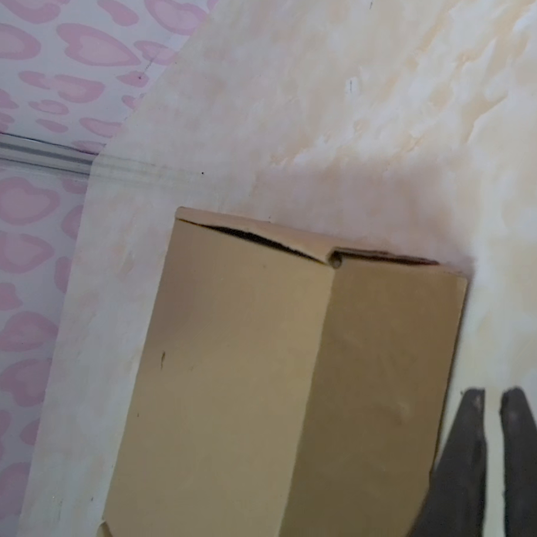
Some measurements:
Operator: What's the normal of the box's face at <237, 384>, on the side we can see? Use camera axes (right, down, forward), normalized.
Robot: [-0.90, -0.09, -0.43]
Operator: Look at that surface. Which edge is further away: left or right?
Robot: left
